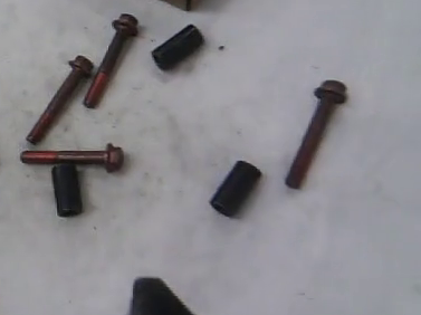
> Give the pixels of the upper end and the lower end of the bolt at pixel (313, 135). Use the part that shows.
(337, 81) and (291, 187)
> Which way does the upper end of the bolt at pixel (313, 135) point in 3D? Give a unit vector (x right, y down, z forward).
[0.39, -0.89, 0.23]
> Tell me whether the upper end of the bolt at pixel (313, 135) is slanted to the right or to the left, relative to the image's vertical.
Right.
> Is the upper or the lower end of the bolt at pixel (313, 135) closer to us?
Lower.
